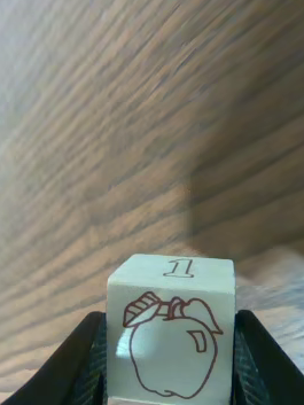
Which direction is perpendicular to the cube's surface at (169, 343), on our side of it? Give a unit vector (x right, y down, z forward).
(-0.20, 0.04, -0.98)
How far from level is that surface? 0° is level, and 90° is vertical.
28°
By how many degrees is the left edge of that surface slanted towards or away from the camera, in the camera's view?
away by 10°
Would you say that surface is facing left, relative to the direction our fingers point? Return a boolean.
true
